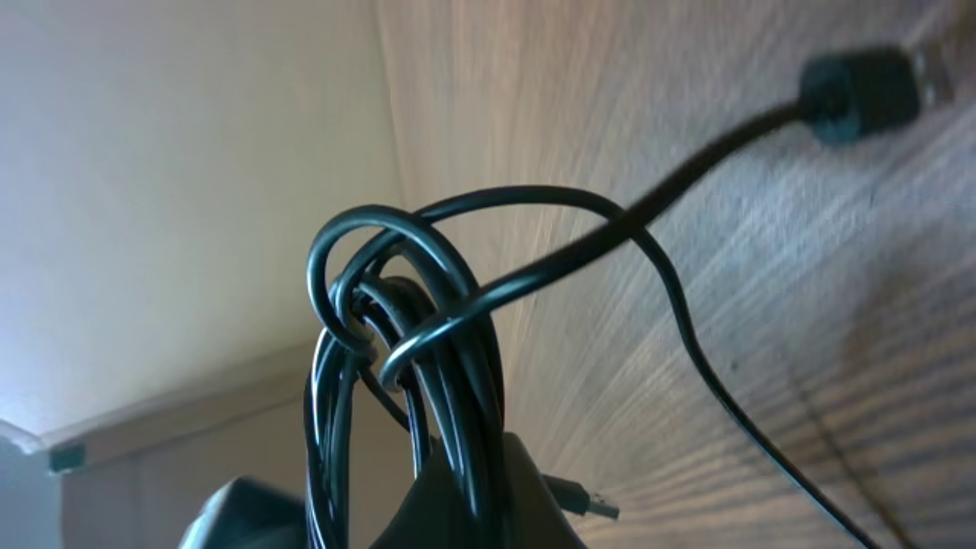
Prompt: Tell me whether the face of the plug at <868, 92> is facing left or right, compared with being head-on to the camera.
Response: Left.

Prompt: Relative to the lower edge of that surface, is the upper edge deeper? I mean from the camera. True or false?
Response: False.

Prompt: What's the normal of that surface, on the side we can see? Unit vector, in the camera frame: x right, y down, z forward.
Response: (-0.92, 0.30, -0.24)

